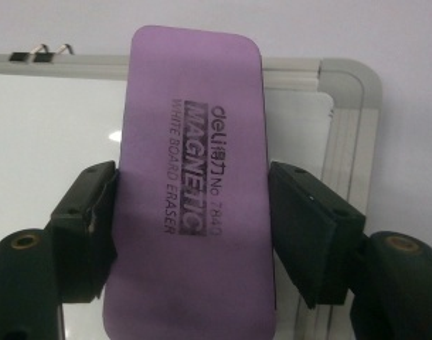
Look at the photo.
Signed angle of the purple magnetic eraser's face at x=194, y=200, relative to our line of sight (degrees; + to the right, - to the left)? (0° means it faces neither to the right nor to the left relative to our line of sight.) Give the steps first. Normal (right, down, forward): x=0.17, y=-0.28, z=-0.95
Result: 6
